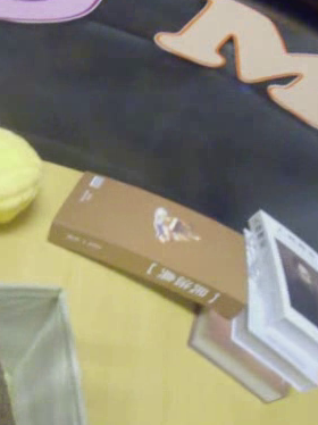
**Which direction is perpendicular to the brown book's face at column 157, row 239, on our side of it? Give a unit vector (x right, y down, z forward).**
(0.39, -0.74, -0.55)

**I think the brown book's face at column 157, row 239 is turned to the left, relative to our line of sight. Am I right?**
no

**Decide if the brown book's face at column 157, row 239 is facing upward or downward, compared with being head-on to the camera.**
up

